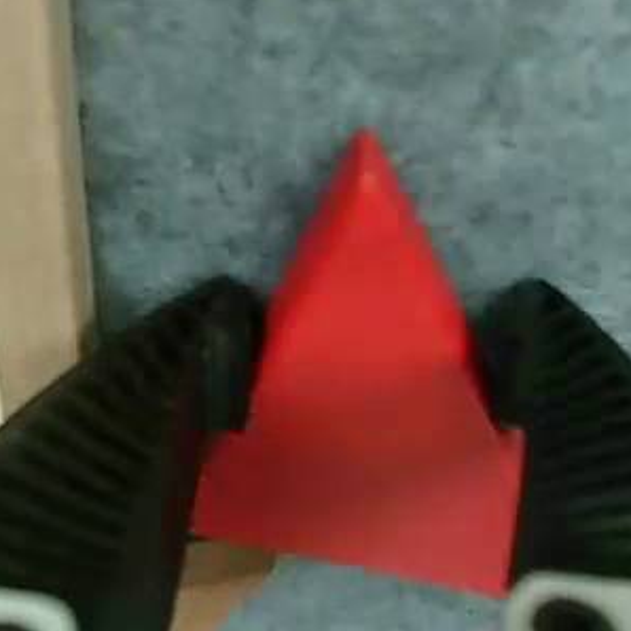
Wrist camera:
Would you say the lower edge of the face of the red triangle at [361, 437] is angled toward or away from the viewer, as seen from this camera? away from the viewer
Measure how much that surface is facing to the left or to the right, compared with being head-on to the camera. 0 degrees
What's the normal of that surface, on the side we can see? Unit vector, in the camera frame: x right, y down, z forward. (-0.03, 0.68, -0.73)
